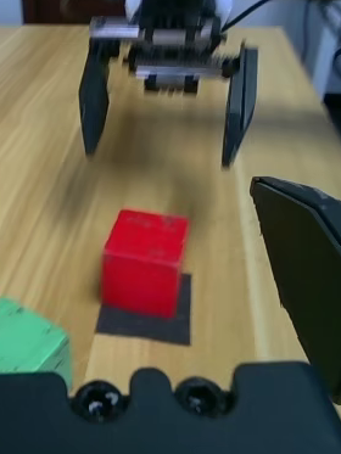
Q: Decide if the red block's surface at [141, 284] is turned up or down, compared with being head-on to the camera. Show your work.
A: Normal (right, down, forward): x=-0.12, y=0.61, z=-0.78
Result: down
